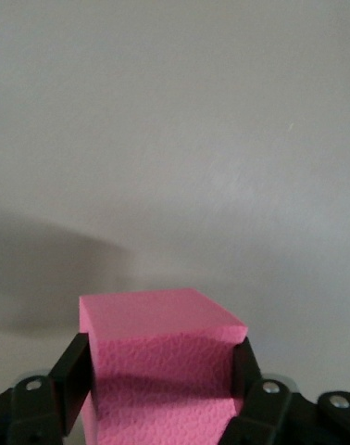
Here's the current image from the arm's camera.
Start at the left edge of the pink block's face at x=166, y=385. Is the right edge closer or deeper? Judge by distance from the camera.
deeper
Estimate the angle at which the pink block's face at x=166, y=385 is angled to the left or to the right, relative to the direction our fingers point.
19° right
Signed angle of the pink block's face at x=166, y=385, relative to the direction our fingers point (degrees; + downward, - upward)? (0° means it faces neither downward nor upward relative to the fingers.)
1
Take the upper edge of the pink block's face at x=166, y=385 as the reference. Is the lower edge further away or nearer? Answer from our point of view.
further away
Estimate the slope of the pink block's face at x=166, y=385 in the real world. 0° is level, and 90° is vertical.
6°
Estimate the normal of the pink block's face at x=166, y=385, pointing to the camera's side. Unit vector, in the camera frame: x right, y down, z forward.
[0.30, 0.09, -0.95]
